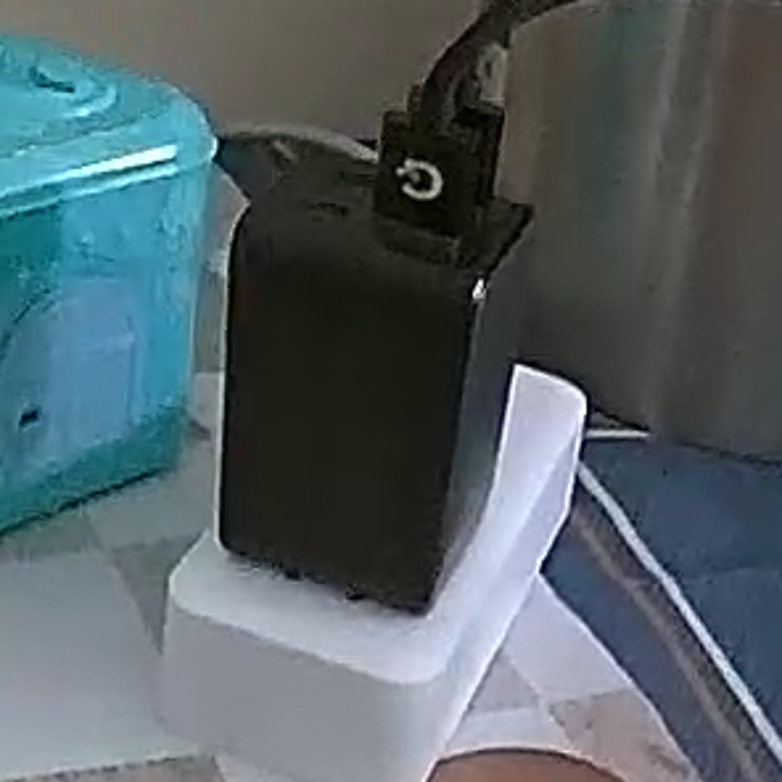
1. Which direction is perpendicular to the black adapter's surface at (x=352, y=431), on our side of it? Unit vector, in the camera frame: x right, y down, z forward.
[-0.26, 0.48, -0.84]
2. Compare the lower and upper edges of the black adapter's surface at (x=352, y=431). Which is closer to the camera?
upper
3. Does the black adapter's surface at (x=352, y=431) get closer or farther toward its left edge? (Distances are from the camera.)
farther
